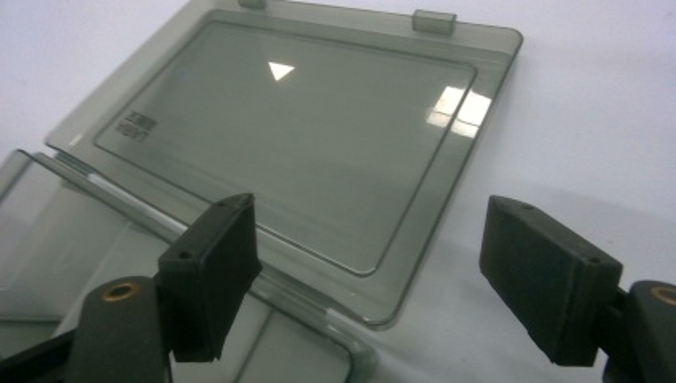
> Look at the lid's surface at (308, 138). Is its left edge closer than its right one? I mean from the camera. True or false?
False.
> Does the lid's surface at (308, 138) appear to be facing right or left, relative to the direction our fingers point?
Left.
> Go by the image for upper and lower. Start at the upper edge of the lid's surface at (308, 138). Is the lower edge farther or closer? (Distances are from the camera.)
Closer.
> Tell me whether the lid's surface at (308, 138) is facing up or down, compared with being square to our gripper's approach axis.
Up.
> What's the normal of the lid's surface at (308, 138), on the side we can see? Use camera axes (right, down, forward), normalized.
x=-0.28, y=-0.39, z=-0.88
